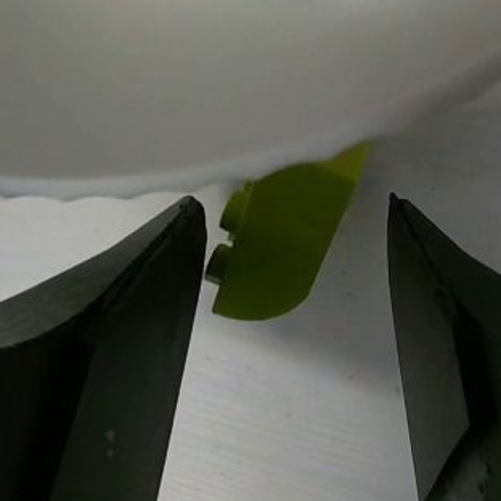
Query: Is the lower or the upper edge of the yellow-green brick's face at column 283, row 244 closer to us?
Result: Upper
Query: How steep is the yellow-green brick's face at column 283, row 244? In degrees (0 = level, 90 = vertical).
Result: 10 degrees
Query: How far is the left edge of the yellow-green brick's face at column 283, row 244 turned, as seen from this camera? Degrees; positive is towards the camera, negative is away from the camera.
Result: -6
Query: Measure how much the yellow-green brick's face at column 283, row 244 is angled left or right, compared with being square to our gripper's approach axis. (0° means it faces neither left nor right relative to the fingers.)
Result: Left by 3 degrees
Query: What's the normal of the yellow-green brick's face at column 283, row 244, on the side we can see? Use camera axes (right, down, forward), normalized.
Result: x=-0.14, y=0.53, z=-0.83
